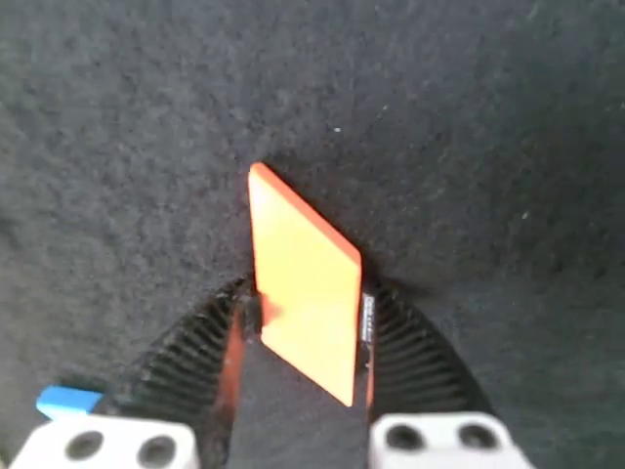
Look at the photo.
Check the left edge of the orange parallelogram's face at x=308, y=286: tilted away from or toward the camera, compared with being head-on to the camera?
Away
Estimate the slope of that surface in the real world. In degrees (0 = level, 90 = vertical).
7°
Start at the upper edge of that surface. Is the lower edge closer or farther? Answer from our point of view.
Farther
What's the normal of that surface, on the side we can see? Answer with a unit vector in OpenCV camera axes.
(-0.17, 0.51, -0.85)
